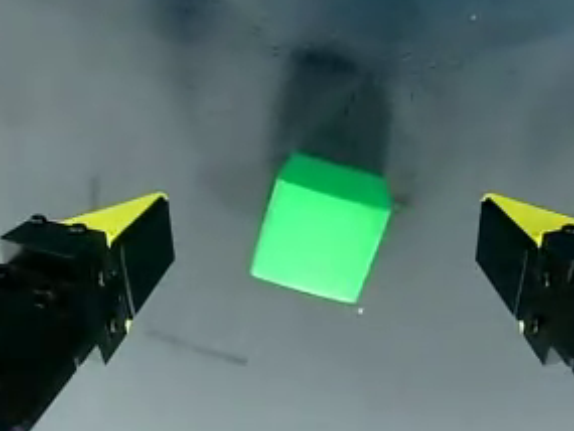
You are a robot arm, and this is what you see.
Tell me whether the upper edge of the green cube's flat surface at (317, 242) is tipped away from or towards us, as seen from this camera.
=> Towards
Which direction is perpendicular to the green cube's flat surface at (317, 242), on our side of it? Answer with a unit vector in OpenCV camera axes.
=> (-0.15, 0.40, -0.90)
